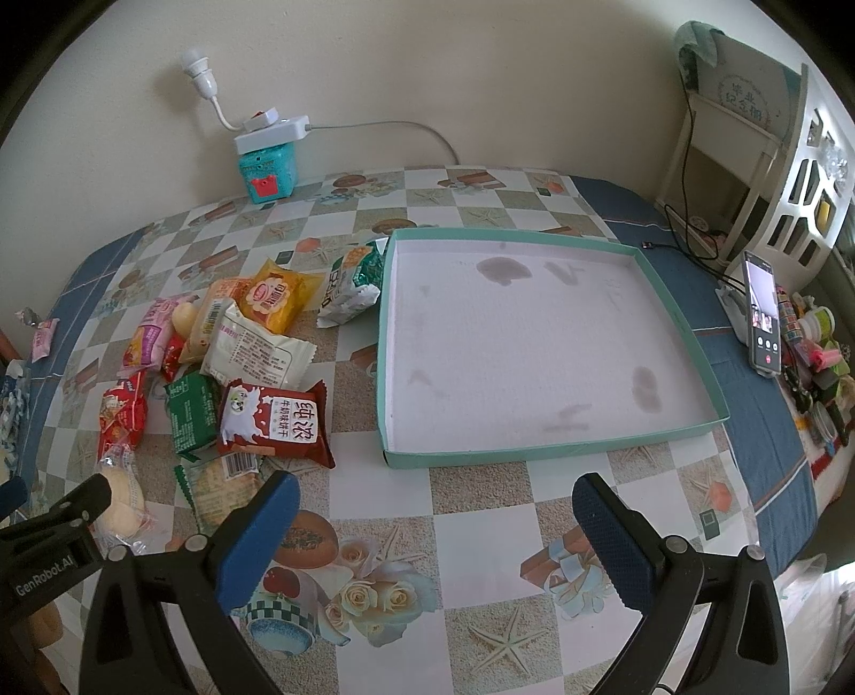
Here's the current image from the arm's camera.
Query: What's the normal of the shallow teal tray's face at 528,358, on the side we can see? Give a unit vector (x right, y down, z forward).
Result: (0.01, -0.61, -0.80)
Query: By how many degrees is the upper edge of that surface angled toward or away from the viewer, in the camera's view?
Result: Away from the viewer by 37°
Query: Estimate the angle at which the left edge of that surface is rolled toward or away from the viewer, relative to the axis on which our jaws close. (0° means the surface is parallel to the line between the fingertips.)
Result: Toward the viewer by 1°
